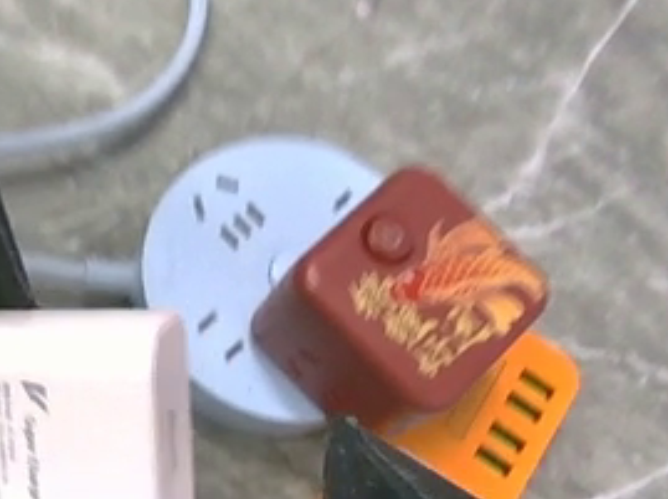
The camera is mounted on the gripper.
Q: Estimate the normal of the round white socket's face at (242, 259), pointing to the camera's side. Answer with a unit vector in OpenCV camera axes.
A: [0.29, -0.35, -0.89]
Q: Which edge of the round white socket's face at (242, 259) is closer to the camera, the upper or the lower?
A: Lower
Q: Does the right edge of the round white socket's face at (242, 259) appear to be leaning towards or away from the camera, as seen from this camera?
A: Away
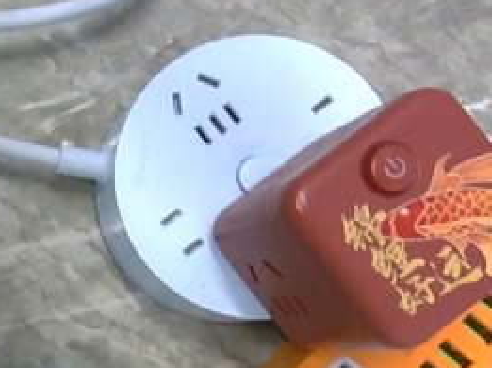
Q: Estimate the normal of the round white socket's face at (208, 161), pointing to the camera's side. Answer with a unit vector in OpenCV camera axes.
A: [0.36, -0.19, -0.91]
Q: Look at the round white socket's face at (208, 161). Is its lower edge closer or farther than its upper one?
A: Closer
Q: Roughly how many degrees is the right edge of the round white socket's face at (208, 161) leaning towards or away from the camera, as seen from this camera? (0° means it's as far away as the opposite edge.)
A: Away by 19 deg
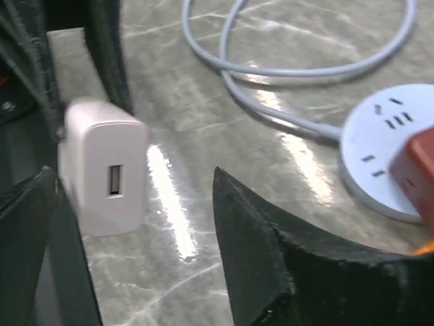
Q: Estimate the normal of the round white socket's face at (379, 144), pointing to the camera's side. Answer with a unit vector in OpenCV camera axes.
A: [-0.22, -0.28, -0.93]
